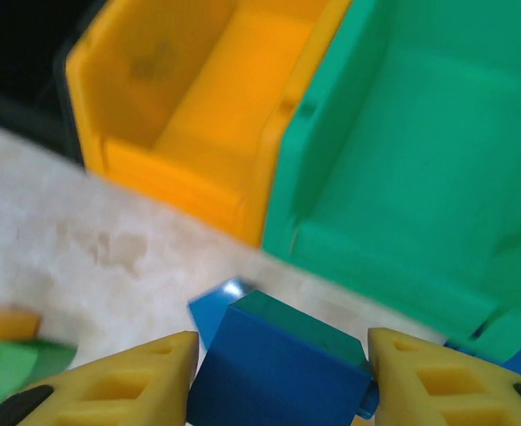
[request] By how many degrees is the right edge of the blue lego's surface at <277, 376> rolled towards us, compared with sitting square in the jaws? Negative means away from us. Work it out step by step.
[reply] Normal (right, down, forward): x=-0.17, y=-0.05, z=-0.98
Line between the fingertips: x=1.00, y=0.00, z=-0.04
Result: 7
